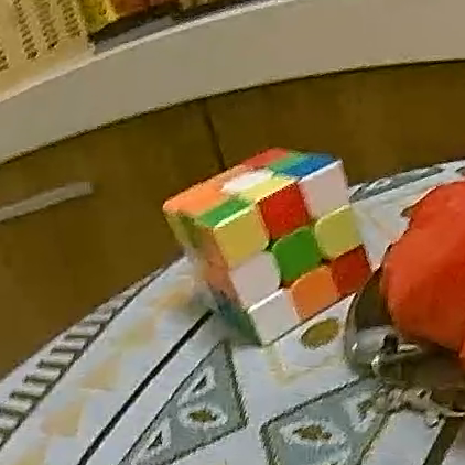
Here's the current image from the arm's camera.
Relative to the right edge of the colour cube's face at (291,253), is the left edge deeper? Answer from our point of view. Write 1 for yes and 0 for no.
0
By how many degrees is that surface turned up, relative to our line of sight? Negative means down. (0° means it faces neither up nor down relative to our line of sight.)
-15
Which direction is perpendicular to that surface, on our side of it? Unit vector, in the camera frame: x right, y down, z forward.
x=0.39, y=0.19, z=-0.90
